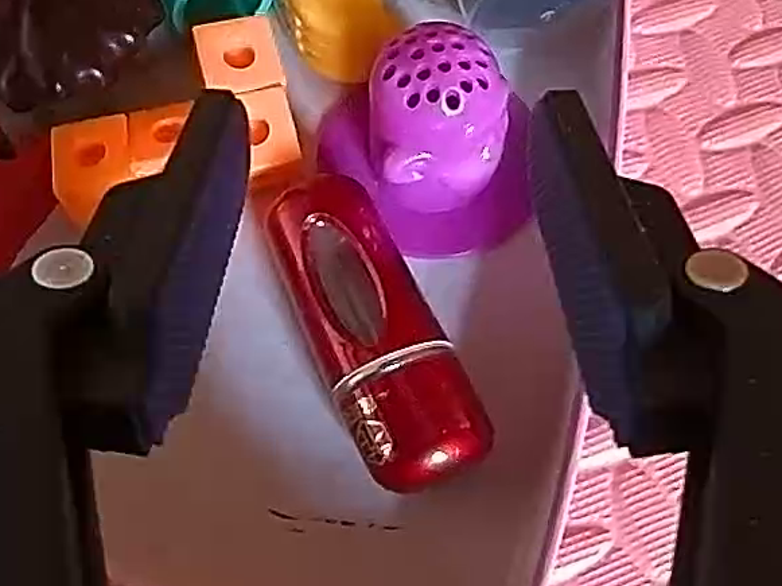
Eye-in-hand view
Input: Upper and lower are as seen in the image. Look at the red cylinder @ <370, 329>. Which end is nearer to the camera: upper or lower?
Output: Lower.
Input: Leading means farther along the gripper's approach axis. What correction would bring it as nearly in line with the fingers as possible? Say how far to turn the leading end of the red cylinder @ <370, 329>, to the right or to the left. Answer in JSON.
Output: {"turn": "right", "degrees": 24}
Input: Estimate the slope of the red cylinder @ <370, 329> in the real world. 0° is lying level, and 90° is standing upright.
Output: 4 degrees.
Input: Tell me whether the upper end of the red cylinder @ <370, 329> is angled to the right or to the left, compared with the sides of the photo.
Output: Left.
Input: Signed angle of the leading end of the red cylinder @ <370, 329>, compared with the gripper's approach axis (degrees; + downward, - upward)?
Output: -23
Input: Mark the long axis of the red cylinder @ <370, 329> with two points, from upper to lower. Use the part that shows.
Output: <304, 172> and <441, 482>
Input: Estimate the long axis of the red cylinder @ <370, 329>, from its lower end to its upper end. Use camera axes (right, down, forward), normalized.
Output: (-0.37, -0.85, 0.38)
